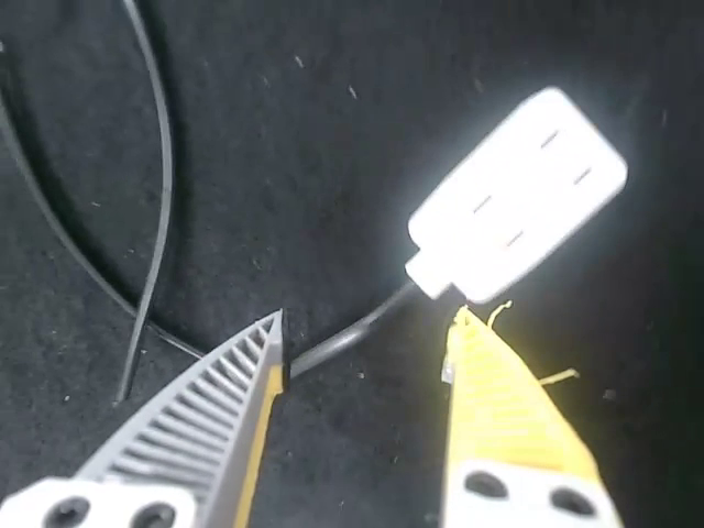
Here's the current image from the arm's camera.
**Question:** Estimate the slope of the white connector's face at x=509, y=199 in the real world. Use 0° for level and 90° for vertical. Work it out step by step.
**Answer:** Normal (right, down, forward): (-0.11, 0.12, -0.99)
Up: (-0.04, 0.14, -0.99)
Result: 4°

